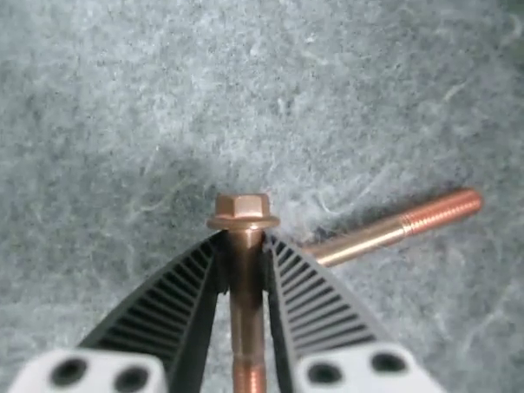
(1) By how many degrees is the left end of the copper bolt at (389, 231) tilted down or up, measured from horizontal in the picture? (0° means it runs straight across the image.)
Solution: 20° down
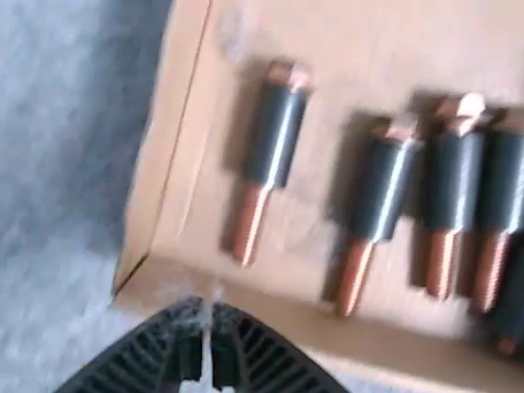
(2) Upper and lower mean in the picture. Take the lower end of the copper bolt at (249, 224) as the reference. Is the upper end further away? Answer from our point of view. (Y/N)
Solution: N
